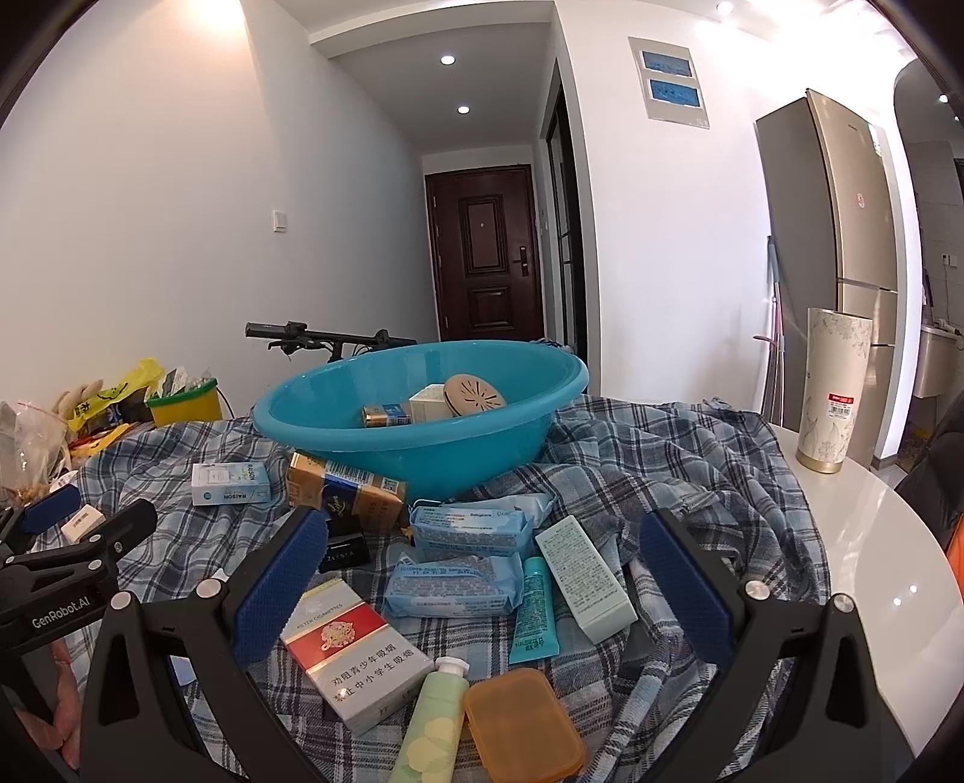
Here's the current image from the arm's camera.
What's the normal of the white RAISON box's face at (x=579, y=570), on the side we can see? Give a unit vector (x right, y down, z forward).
x=-0.50, y=-0.81, z=-0.32
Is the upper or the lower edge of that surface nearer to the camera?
Lower.
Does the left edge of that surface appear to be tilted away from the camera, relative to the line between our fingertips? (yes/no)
Yes.
